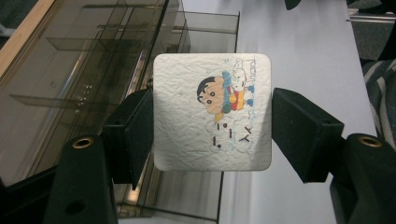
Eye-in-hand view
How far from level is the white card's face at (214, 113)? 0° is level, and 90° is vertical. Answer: 27°
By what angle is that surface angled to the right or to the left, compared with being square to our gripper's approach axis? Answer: 3° to the left
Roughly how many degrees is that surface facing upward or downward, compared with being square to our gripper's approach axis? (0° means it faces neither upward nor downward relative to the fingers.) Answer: 17° upward
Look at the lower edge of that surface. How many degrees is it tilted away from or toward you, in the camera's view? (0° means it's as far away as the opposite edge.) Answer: 0°
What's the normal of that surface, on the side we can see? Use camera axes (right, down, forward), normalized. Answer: [-0.05, 0.00, -1.00]
